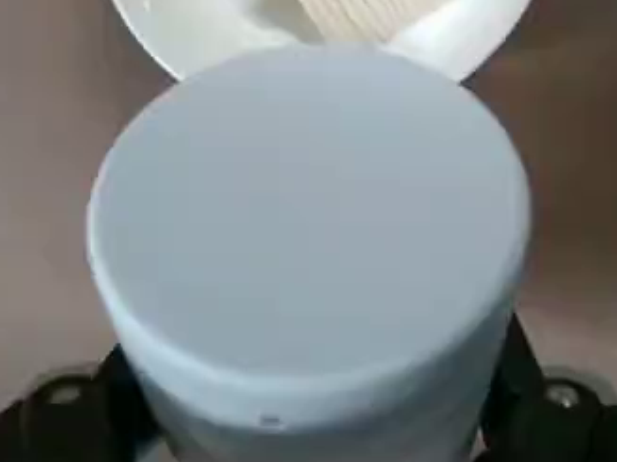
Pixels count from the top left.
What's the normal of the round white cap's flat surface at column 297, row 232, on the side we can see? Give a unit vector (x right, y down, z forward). x=-0.05, y=-0.52, z=-0.85
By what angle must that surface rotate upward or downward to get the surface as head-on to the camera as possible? turn it 31° down
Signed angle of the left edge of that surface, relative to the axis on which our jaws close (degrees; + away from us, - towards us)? -2
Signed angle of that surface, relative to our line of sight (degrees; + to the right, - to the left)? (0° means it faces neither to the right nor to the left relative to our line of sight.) -4
